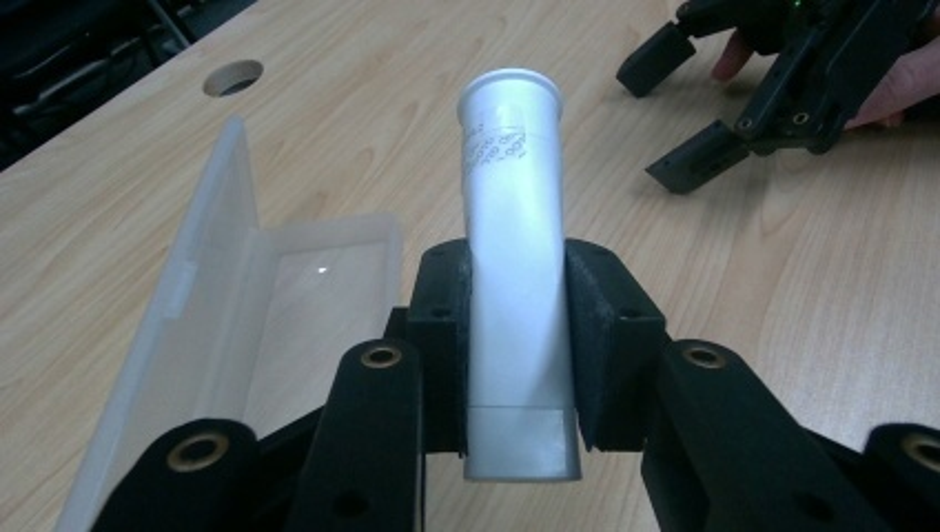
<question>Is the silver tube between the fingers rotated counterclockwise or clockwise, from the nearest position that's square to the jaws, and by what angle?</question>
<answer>Counterclockwise by 1 degree</answer>
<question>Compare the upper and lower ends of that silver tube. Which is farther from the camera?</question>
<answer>Upper</answer>
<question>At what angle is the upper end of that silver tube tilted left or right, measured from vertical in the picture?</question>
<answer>Left by 3 degrees</answer>
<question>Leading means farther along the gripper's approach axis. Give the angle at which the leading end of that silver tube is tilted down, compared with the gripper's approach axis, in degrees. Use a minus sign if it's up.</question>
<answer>-52</answer>
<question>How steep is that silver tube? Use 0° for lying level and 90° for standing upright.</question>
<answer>15 degrees</answer>
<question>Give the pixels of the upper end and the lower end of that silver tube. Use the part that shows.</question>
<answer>(505, 69) and (529, 480)</answer>
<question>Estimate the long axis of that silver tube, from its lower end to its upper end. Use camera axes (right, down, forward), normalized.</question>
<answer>x=-0.02, y=-0.93, z=0.36</answer>
